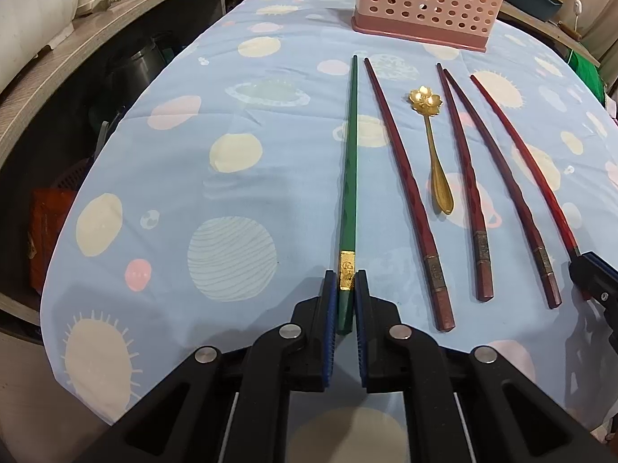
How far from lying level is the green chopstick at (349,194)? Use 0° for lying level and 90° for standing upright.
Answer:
1°
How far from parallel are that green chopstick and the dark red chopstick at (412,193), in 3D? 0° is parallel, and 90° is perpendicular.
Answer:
9°
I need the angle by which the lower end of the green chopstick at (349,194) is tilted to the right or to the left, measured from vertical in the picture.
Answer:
2° left
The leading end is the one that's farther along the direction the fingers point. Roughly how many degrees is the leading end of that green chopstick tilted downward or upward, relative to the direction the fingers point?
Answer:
42° up
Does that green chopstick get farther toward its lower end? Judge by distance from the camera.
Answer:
No
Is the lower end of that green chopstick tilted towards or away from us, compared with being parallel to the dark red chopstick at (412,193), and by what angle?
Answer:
2° towards
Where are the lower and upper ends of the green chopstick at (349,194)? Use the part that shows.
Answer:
(343,334) and (354,55)
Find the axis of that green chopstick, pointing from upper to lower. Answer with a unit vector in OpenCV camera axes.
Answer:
x=-0.10, y=0.89, z=-0.45
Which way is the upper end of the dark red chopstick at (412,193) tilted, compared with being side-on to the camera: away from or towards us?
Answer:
Away
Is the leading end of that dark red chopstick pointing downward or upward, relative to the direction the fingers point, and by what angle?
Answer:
43° up
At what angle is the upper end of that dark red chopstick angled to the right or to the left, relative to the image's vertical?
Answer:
17° left
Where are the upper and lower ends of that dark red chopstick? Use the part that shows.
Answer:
(365,58) and (447,331)
